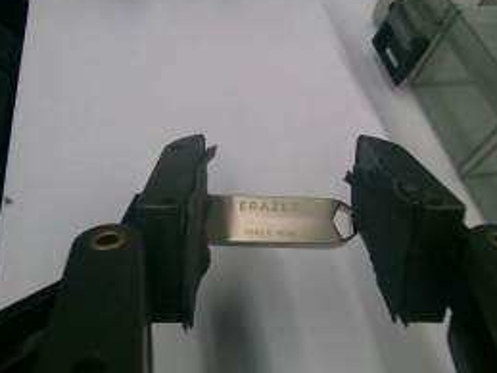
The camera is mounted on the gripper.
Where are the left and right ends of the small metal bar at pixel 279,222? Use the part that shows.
207,219 and 354,225

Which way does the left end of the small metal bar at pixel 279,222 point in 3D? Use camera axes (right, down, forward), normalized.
[-1.00, -0.04, 0.05]

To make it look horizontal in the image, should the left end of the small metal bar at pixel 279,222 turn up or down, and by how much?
Turn it 3° down

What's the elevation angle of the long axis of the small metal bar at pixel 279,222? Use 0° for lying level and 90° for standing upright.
9°

